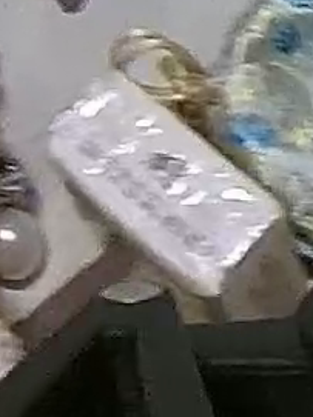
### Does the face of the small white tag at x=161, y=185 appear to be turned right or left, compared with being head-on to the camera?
left

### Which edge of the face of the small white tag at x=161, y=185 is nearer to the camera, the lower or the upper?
lower

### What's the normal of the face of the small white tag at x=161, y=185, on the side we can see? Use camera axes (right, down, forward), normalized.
x=-0.25, y=-0.45, z=-0.86

